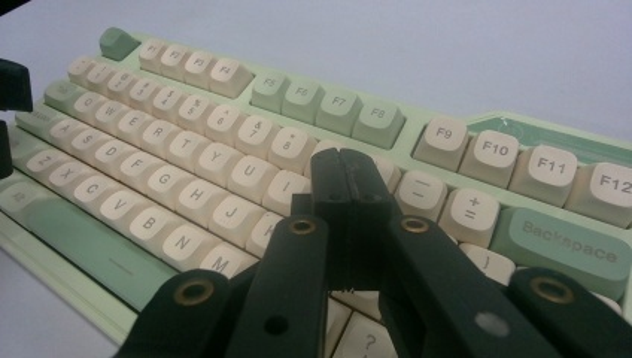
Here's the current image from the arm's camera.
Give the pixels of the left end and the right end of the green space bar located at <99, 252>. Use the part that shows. <32, 203> and <158, 294>
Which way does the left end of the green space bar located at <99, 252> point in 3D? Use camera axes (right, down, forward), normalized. [-0.86, -0.34, 0.38]
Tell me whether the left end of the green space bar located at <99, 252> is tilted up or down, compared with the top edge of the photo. up
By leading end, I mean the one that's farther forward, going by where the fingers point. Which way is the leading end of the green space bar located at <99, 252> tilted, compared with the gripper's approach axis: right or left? left
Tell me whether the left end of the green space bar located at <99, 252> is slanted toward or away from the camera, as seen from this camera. away from the camera
